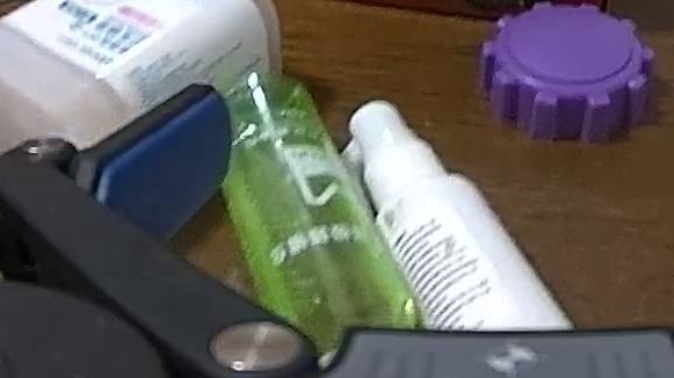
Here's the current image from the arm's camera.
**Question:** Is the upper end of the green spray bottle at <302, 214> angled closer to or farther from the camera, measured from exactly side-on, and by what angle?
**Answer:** 40 degrees farther

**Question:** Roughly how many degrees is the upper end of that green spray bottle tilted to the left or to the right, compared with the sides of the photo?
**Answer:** 23 degrees left

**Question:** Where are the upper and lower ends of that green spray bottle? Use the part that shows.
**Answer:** <246, 74> and <363, 351>

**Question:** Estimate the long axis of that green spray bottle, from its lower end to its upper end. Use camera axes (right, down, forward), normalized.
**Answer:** x=-0.32, y=-0.70, z=0.64

